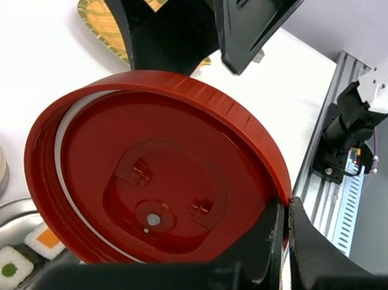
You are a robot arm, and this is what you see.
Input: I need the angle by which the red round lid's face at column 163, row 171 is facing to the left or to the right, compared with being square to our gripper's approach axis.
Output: 4° left
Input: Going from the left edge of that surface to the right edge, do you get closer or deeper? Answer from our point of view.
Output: closer
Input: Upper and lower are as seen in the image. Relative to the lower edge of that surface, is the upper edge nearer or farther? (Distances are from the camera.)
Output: nearer
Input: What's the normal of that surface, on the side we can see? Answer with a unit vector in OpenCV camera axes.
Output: (-0.29, 0.51, -0.81)
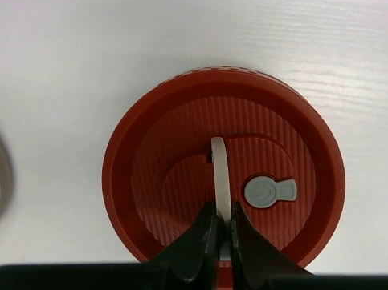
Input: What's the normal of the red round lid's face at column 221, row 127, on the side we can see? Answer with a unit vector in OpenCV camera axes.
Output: (-0.16, 0.14, -0.98)
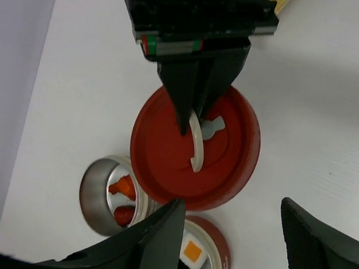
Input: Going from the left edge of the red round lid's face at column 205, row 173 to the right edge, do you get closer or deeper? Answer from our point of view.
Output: closer
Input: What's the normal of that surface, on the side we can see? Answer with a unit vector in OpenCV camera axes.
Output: (-0.45, -0.20, -0.87)
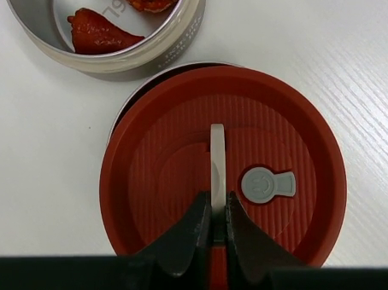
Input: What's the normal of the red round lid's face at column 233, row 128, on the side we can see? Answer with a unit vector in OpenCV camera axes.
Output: (-0.14, -0.18, -0.97)
